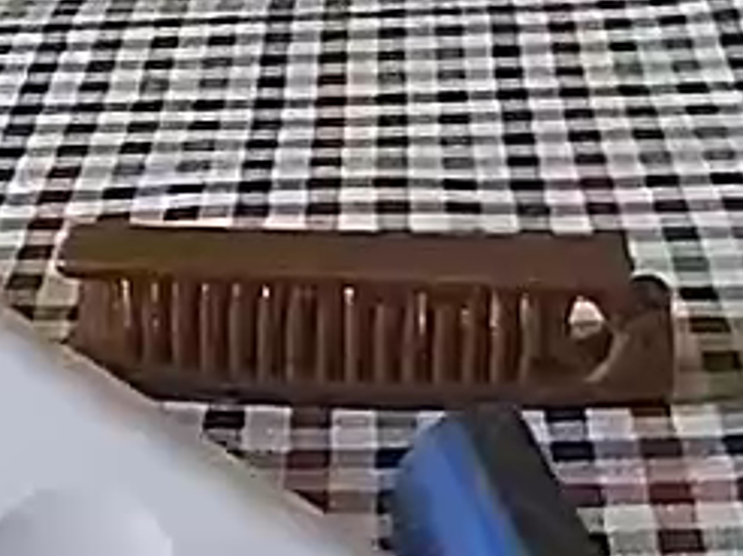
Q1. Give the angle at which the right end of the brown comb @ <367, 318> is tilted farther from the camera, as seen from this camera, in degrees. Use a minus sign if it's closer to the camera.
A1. -4

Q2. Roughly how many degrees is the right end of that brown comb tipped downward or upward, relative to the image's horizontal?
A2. 2 degrees downward

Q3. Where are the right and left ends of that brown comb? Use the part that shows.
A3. <676, 328> and <58, 302>

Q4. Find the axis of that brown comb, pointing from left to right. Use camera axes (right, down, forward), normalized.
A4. (1.00, 0.05, -0.07)

